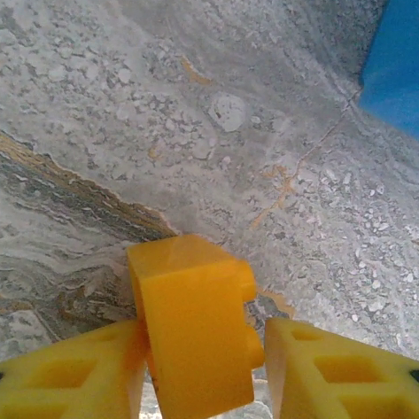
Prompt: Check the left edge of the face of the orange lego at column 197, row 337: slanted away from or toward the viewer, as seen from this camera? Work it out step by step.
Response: Normal (right, down, forward): x=0.26, y=0.13, z=-0.96
Result: toward the viewer

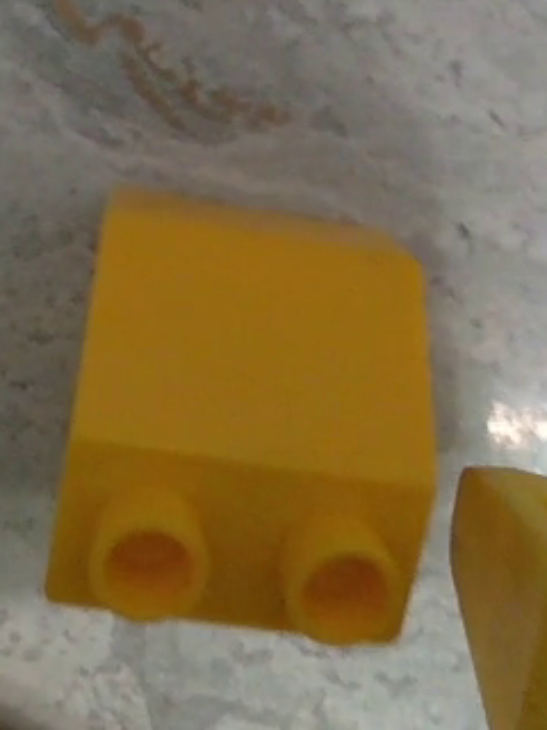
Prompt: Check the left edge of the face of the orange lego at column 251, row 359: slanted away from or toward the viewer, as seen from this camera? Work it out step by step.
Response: Normal (right, down, forward): x=0.25, y=-0.48, z=-0.84
Result: toward the viewer

